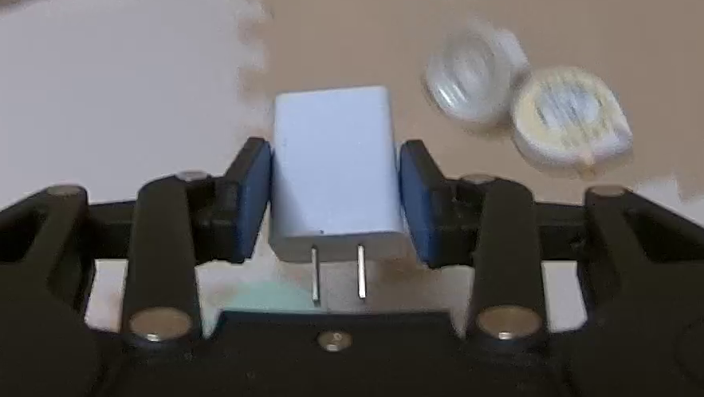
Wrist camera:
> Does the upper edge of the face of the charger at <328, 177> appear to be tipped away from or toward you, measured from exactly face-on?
away from me
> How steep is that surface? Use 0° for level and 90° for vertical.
9°
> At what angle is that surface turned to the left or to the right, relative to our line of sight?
5° to the left
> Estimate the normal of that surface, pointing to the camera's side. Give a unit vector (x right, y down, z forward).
(-0.05, -0.44, -0.90)
